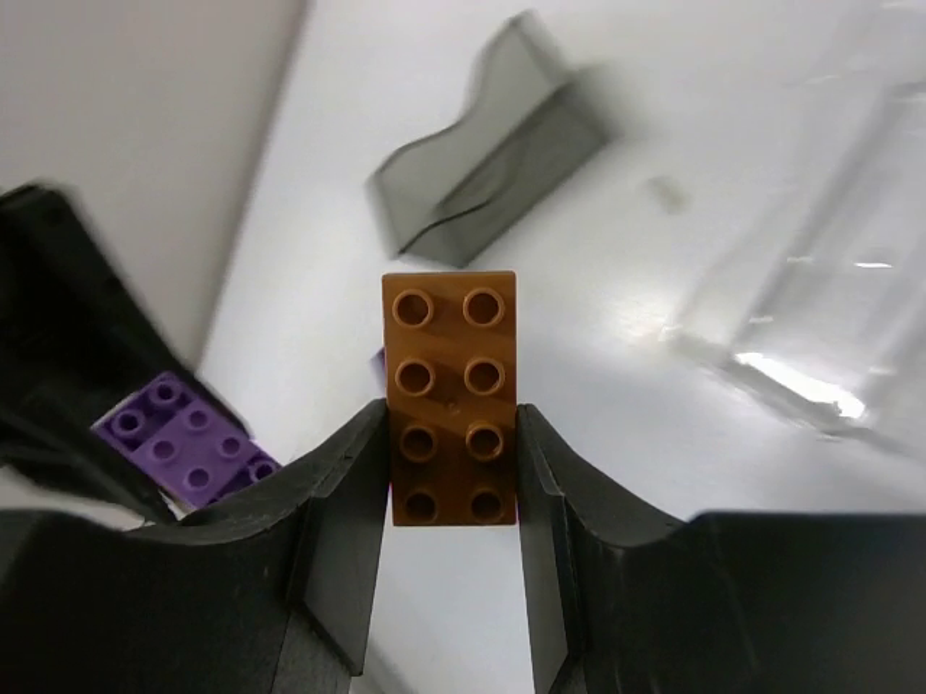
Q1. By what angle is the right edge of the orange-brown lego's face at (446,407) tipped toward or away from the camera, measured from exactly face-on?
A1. 6 degrees toward the camera

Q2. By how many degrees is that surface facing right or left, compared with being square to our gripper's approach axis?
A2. 4 degrees left

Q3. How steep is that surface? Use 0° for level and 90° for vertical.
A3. 41 degrees

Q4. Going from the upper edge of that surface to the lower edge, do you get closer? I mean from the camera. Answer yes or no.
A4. no

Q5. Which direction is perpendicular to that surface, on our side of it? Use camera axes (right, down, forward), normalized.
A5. [-0.08, 0.10, -0.99]

